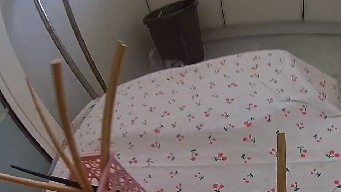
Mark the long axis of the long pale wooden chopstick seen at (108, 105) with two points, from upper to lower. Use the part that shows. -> (122, 42) and (104, 170)
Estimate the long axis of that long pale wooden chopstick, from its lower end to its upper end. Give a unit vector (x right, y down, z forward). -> (0.24, -0.93, -0.27)
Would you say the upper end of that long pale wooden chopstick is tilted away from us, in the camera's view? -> no
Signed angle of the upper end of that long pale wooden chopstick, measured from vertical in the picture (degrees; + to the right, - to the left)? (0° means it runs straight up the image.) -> 8
